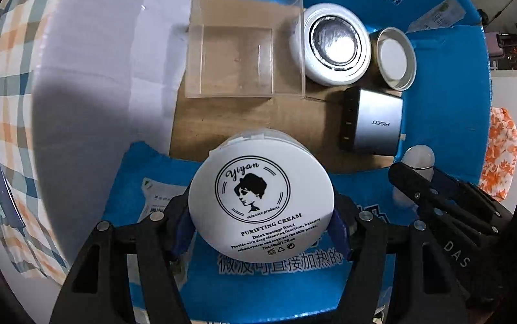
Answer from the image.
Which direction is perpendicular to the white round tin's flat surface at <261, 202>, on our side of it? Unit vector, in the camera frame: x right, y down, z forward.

[0.04, 0.24, -0.97]

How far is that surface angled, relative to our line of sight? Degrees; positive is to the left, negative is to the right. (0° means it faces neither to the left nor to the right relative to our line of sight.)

-3

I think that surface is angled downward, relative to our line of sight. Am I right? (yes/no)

yes

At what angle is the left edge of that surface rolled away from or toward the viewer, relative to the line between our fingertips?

toward by 2°

